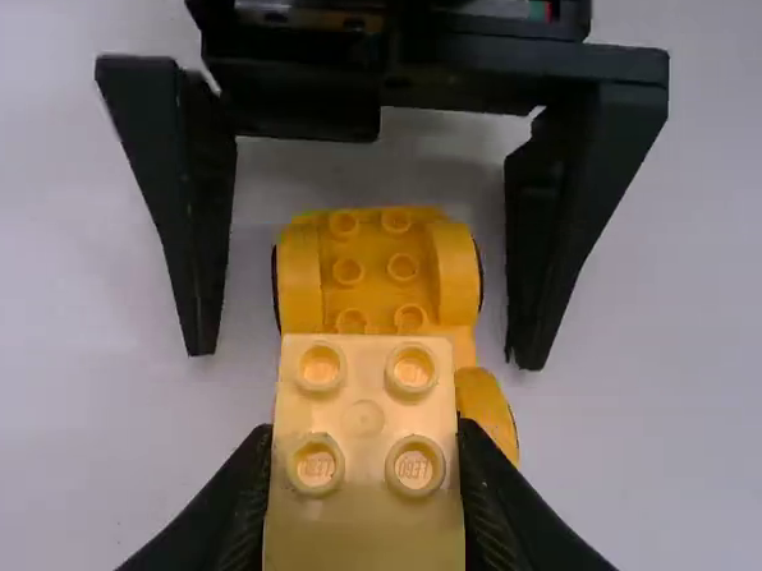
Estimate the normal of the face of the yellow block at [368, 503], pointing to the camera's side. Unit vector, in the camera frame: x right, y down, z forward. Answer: [0.03, -0.37, -0.93]
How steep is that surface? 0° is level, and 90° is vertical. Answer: 5°
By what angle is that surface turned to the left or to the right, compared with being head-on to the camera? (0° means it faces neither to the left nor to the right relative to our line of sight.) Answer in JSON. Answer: {"direction": "none", "degrees": 0}
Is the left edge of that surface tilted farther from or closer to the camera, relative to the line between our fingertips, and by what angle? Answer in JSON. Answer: {"direction": "none", "degrees": 0}
